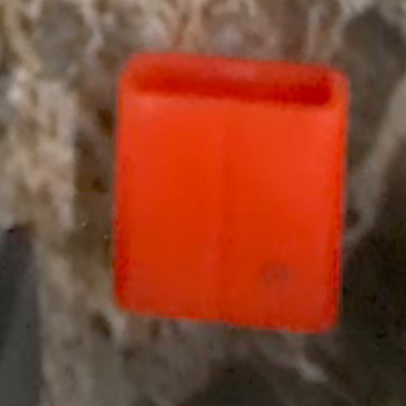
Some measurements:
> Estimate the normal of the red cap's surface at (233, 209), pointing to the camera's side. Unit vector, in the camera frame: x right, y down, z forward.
(-0.13, 0.46, -0.88)
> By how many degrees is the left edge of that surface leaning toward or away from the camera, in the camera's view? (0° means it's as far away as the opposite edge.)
Away by 7°.
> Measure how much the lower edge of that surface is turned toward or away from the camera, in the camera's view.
Away by 28°.
